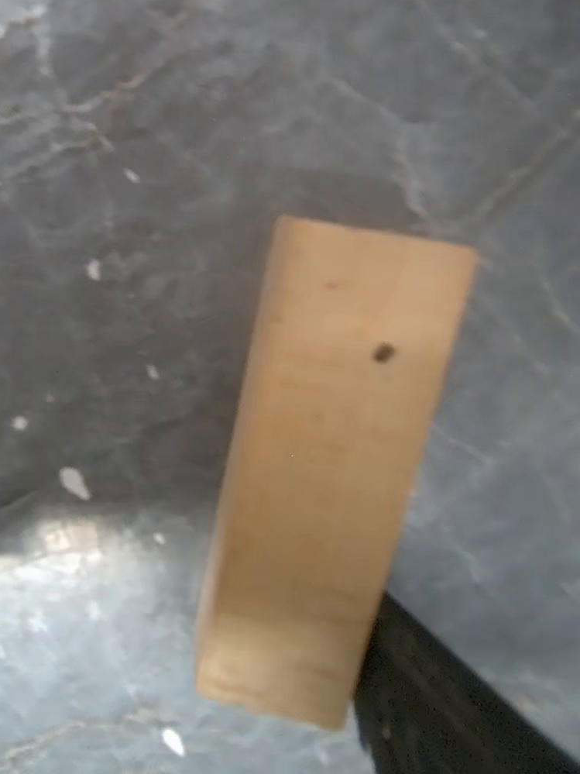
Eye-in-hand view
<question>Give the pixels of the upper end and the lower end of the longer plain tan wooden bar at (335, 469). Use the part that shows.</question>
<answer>(403, 233) and (257, 732)</answer>
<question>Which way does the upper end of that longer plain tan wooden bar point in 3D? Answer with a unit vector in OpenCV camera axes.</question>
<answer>[0.27, -0.93, -0.25]</answer>
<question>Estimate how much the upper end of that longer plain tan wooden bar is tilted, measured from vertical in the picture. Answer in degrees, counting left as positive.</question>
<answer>-16</answer>
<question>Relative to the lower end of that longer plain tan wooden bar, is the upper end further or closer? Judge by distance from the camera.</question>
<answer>Closer</answer>
